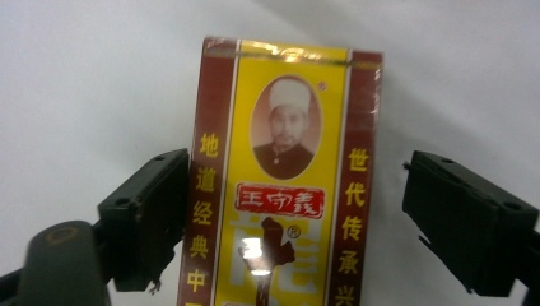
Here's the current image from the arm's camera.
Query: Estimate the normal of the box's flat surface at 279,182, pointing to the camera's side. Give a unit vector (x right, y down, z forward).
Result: x=-0.03, y=-0.01, z=-1.00
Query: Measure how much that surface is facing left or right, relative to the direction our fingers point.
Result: 2° left
